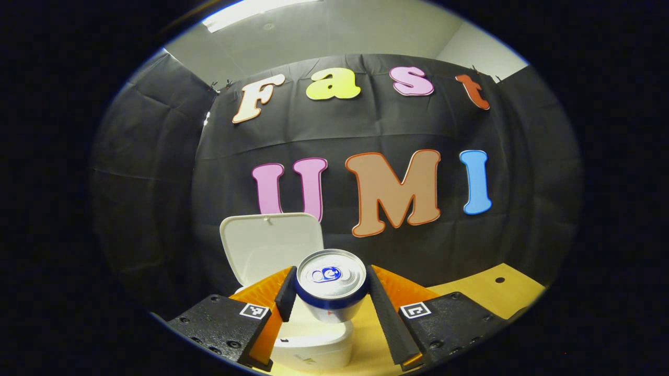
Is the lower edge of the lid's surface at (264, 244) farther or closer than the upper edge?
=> Farther.
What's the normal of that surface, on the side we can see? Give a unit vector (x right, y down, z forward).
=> x=0.25, y=0.08, z=-0.96
